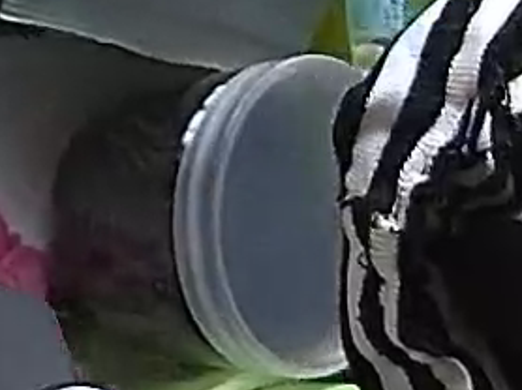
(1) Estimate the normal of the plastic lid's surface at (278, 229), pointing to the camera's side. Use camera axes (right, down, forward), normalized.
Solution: (0.77, -0.01, -0.64)
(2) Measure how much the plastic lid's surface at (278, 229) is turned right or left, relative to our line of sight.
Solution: right by 51 deg
